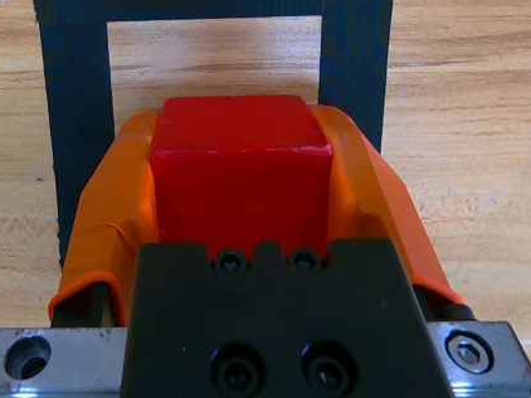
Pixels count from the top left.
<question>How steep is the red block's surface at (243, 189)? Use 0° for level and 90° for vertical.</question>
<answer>4°</answer>
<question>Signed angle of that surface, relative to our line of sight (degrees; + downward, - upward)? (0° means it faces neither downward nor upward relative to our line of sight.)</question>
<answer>28</answer>
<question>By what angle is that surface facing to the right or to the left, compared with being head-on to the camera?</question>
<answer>3° to the right</answer>
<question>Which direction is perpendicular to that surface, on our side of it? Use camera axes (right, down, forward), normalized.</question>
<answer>(0.09, 0.48, -0.87)</answer>
